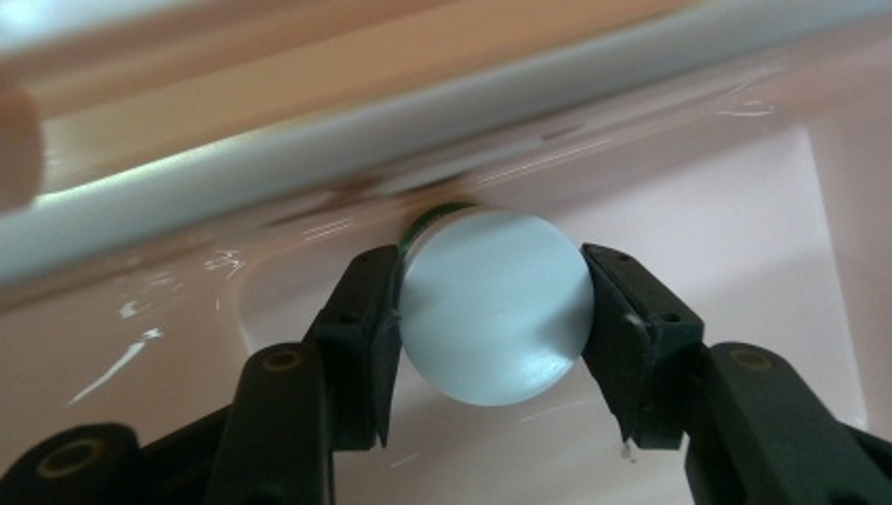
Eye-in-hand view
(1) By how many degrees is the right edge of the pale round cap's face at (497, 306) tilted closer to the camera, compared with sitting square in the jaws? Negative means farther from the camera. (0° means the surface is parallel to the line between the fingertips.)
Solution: -5
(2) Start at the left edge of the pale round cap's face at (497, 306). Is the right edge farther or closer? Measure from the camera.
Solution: Farther.
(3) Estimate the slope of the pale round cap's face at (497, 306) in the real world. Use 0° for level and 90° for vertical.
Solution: 4°.
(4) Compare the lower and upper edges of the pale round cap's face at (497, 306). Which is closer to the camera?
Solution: The upper edge.
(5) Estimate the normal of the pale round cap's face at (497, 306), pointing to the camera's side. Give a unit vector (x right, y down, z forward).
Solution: [0.08, 0.07, -0.99]
